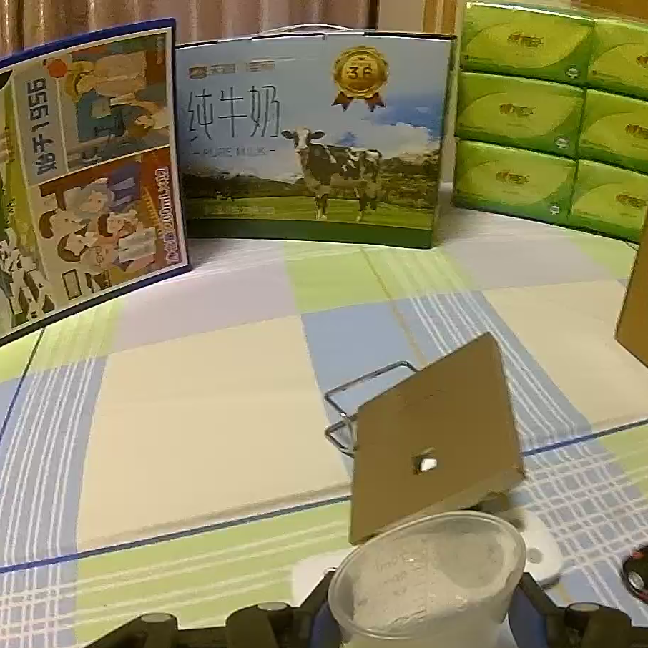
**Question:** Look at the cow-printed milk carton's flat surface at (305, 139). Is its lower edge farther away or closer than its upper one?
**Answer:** farther away

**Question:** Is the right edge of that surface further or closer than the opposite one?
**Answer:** closer

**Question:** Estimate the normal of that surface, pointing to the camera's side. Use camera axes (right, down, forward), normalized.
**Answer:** (-0.23, 0.52, -0.82)

